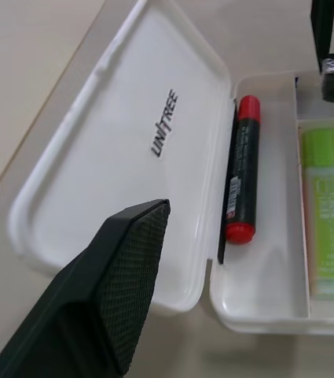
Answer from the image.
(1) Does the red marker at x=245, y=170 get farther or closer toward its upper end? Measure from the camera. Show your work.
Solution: Ends: upper x=251, y=95; lower x=238, y=243
Axis, lower to upper (right, down, forward): x=0.20, y=-0.81, z=0.55
Result: farther
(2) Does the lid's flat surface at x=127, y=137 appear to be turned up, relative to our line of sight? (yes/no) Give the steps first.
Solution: Normal (right, down, forward): x=0.73, y=-0.27, z=-0.63
Result: yes
